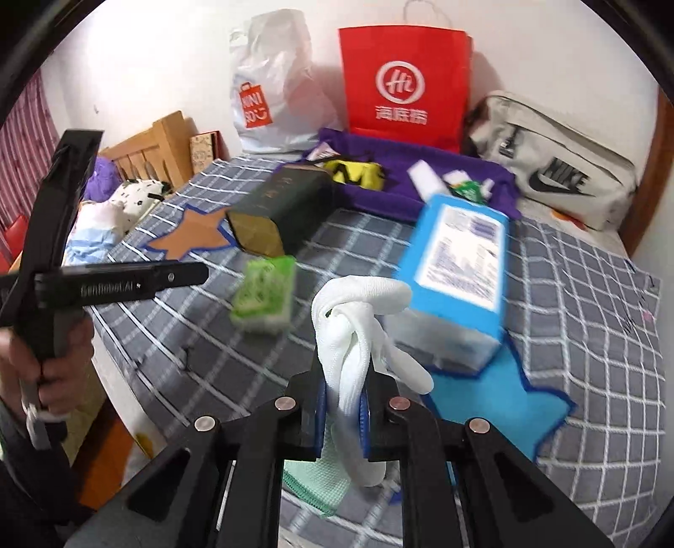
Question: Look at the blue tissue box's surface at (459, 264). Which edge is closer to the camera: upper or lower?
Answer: the lower edge

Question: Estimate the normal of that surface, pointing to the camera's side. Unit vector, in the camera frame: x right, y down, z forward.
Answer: [-0.11, -0.66, -0.75]

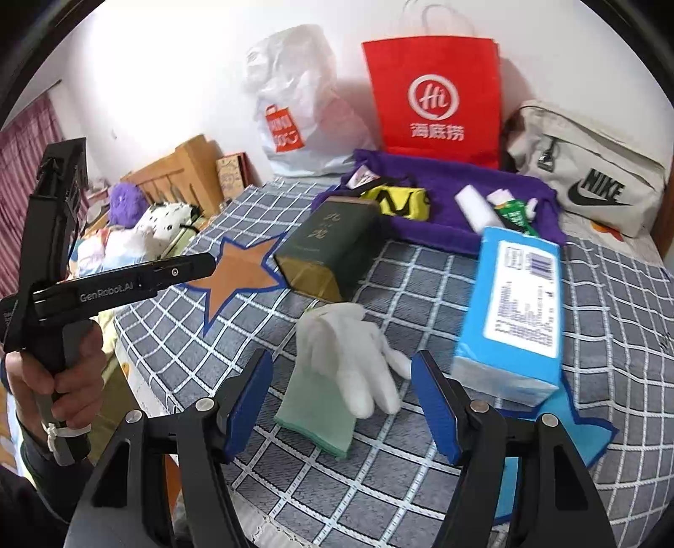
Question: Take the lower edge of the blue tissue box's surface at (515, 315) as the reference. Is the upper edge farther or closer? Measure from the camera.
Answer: farther

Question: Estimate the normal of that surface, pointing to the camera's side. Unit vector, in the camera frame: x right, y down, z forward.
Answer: [-0.24, -0.67, -0.71]

